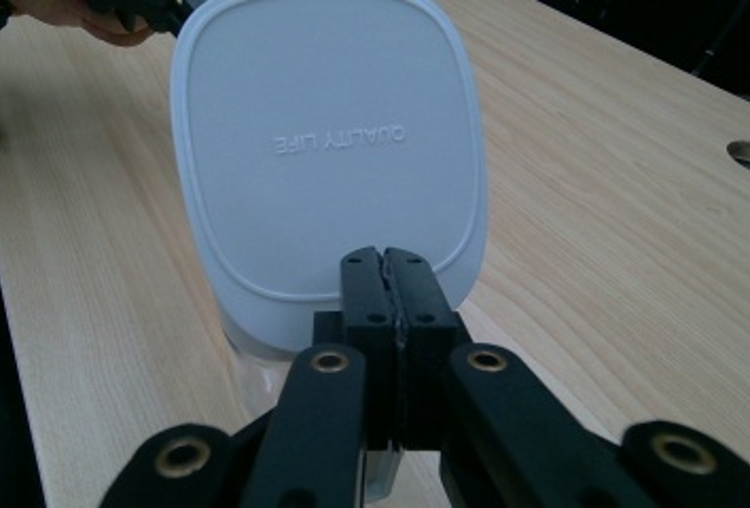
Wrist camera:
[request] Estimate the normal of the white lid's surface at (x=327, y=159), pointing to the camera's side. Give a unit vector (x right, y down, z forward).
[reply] x=0.28, y=0.18, z=-0.94
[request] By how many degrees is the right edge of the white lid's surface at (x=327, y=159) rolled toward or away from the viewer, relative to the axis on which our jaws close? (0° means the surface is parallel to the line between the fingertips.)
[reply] 12 degrees away from the viewer
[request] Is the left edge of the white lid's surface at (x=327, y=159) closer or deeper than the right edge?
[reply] closer
